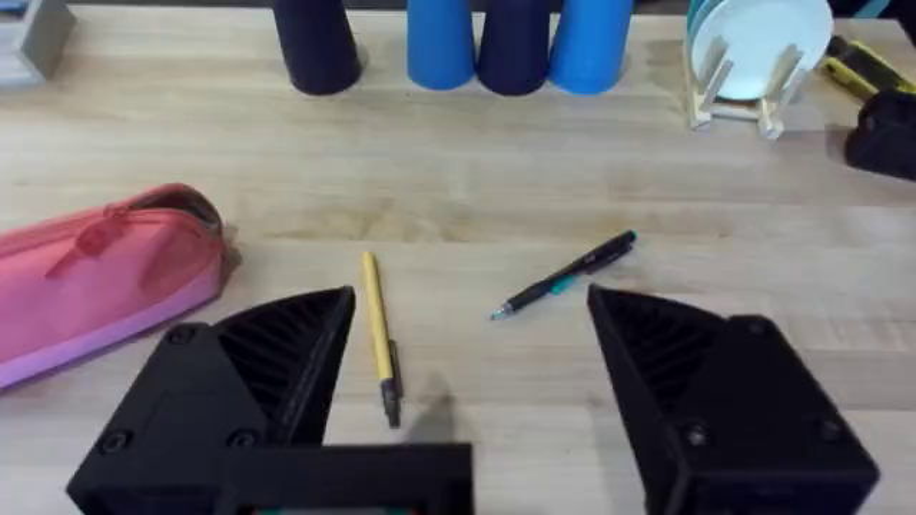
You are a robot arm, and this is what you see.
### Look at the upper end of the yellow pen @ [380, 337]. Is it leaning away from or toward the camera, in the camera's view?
away

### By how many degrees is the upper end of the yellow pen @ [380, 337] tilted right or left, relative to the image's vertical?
left by 10°

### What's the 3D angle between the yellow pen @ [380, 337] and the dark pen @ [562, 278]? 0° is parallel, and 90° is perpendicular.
73°

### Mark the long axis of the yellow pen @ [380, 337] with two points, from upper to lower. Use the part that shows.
[365, 252] and [396, 427]

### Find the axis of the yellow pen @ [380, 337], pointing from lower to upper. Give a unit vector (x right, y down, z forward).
[-0.23, -0.84, 0.49]

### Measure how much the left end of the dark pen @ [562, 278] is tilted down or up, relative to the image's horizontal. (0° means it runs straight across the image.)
down by 29°

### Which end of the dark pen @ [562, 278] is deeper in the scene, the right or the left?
right

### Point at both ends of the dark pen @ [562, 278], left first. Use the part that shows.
[490, 317] and [637, 236]

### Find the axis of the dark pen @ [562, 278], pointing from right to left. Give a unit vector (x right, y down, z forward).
[-0.86, 0.44, -0.25]

